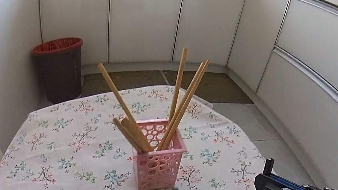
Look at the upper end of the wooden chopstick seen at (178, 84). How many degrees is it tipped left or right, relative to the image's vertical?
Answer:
11° right
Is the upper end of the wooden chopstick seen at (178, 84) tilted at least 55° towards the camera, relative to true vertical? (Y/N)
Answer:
N
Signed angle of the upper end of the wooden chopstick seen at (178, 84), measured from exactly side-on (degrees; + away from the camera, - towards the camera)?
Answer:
13
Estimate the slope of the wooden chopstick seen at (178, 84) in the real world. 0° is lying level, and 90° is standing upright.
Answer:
50°
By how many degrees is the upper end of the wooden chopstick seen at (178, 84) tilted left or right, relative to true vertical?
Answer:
2° right
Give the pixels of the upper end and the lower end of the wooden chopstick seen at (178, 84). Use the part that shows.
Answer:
(185, 47) and (170, 121)
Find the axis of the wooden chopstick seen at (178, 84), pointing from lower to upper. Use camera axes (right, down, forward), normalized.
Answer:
(0.19, -0.97, 0.16)
